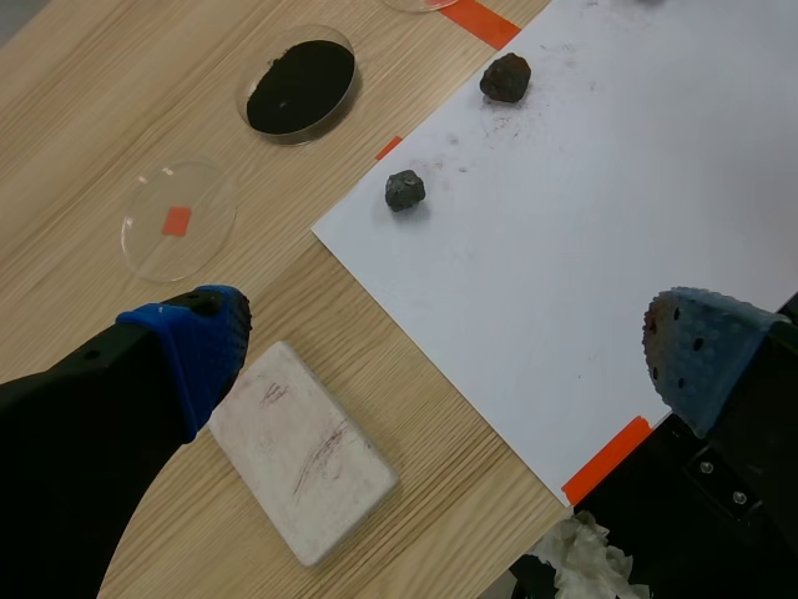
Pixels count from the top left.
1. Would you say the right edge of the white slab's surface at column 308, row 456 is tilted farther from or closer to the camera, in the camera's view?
closer to the camera
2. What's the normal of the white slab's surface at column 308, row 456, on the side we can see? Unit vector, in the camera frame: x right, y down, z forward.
(-0.27, -0.31, -0.91)
